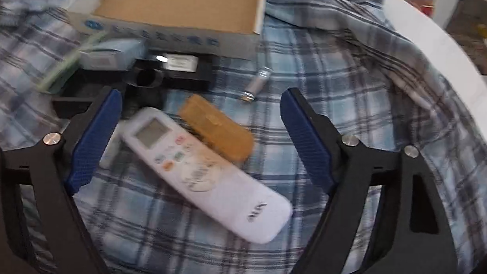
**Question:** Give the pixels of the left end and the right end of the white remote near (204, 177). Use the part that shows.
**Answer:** (133, 116) and (281, 229)

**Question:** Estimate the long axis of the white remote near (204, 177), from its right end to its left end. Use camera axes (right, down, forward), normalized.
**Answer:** (-0.81, -0.56, 0.18)

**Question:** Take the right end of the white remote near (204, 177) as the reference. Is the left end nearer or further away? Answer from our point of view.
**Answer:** further away

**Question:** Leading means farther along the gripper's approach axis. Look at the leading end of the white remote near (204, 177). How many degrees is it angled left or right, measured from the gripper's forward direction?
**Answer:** left by 50 deg

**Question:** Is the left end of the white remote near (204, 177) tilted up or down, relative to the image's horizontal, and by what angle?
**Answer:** up by 37 deg

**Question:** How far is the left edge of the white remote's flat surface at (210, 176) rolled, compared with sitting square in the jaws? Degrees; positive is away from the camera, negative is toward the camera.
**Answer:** 5

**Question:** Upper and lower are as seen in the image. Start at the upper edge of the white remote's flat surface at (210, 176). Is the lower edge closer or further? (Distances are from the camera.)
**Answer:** closer

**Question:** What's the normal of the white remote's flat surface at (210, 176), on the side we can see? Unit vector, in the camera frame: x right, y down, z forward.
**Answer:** (0.07, -0.40, -0.91)

